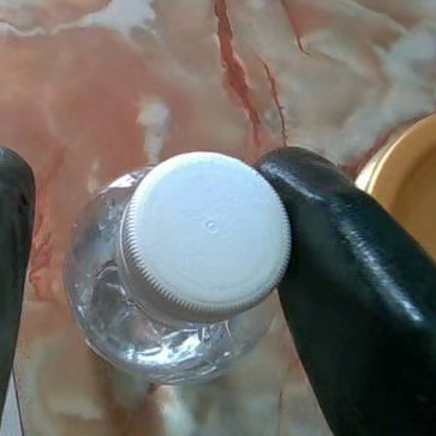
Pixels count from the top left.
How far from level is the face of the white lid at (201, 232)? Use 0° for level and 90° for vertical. 4 deg
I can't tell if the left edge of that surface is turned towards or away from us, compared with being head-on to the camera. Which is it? towards
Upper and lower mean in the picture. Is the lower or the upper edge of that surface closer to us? lower
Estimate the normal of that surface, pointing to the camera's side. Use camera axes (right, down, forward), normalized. [0.28, -0.28, -0.92]
